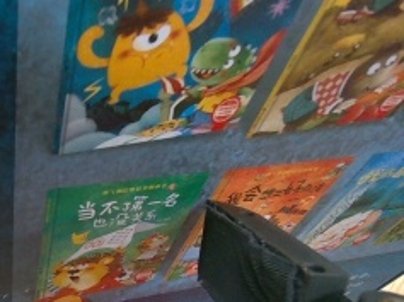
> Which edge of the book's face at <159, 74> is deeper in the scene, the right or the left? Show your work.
Normal (right, down, forward): (0.50, 0.60, -0.63)
Result: right
